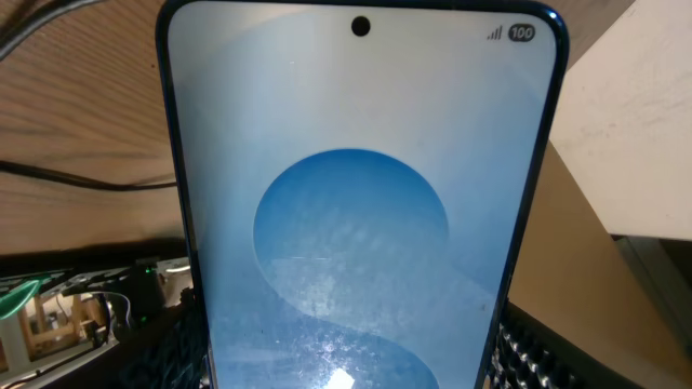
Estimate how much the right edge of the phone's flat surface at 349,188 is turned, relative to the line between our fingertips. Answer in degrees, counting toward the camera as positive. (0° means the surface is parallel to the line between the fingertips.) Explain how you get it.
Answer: Normal (right, down, forward): [-0.04, 0.35, -0.94]
Line between the fingertips: [1.00, 0.01, -0.01]
Result: 2
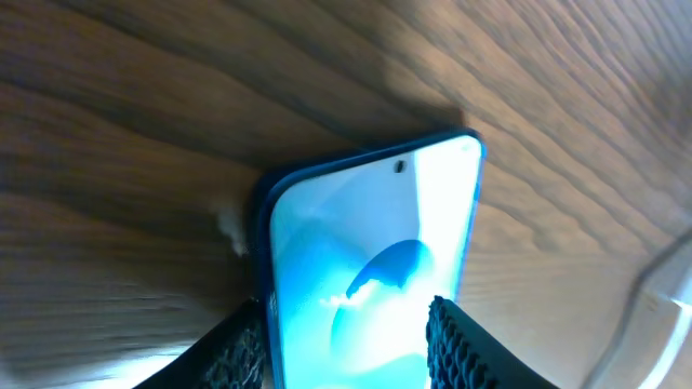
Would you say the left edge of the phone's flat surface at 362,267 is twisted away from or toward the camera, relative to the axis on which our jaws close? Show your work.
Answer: Normal (right, down, forward): [0.51, 0.33, -0.80]
Line between the fingertips: [1.00, 0.01, -0.01]
Result: toward the camera
